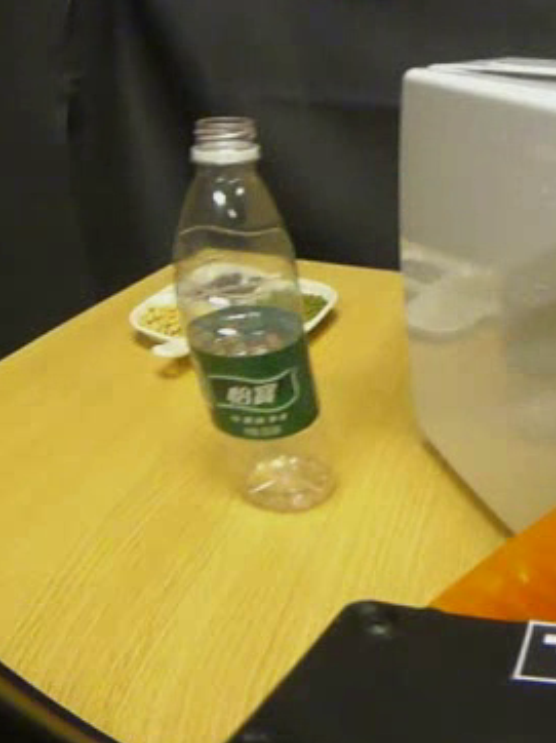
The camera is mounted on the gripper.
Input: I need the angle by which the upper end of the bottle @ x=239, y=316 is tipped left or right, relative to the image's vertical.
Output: Left by 11 degrees.
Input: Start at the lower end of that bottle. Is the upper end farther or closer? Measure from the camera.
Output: Closer.
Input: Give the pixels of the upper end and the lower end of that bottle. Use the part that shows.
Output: x=220, y=117 and x=295, y=510
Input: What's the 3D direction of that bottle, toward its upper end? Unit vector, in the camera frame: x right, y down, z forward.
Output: [-0.16, -0.92, -0.35]
